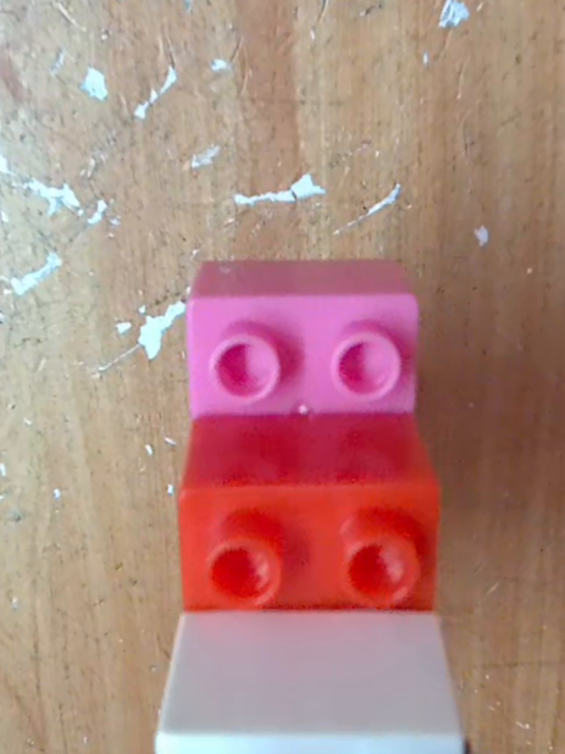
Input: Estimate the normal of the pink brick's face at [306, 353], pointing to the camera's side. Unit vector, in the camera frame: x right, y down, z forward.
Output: x=-0.03, y=0.26, z=-0.97
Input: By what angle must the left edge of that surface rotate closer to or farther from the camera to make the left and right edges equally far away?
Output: 0 degrees.
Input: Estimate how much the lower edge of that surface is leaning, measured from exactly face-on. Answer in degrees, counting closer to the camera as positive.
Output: -13
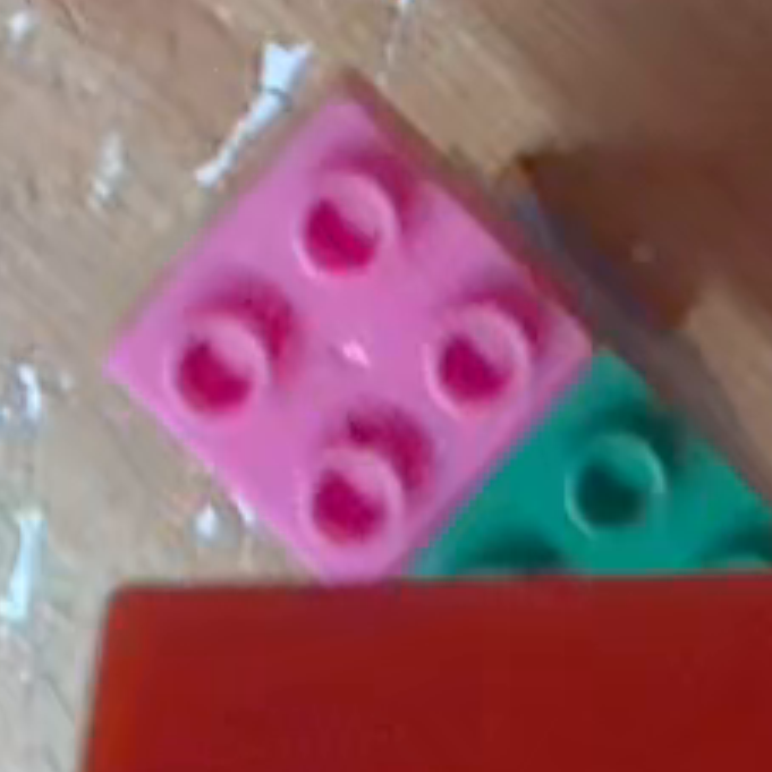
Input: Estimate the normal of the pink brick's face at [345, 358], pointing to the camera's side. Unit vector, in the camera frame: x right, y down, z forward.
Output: x=-0.01, y=0.19, z=-0.98
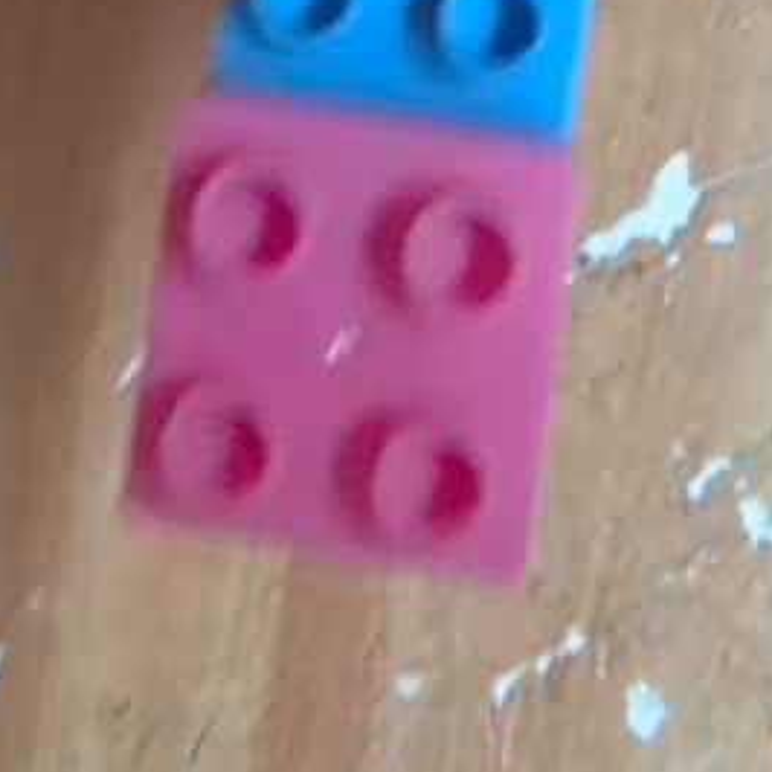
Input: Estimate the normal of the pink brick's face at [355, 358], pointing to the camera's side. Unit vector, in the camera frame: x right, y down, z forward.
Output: x=-0.05, y=0.10, z=-0.99
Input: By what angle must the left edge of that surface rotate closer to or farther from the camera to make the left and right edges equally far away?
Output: Turn it 4 degrees closer to the camera.
